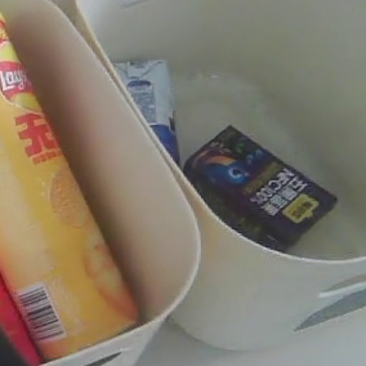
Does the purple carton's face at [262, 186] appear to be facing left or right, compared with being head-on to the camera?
right
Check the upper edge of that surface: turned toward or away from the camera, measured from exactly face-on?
away from the camera
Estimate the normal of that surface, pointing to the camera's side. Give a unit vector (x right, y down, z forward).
[0.22, -0.52, -0.82]
